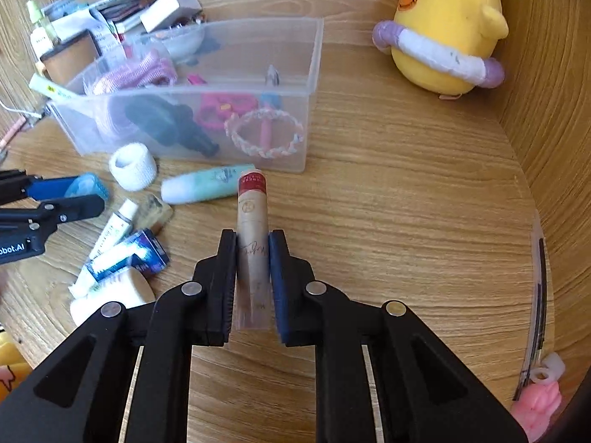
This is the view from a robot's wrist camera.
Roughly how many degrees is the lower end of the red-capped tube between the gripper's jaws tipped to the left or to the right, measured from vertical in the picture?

1° to the right

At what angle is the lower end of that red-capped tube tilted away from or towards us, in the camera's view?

21° towards us

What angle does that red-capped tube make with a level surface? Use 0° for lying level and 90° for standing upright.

6°

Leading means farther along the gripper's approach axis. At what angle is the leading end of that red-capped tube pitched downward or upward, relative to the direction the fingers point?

39° upward

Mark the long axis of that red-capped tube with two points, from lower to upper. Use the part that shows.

[254, 329] and [252, 169]

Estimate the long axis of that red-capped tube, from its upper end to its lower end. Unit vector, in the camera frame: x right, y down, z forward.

x=0.09, y=0.90, z=-0.42

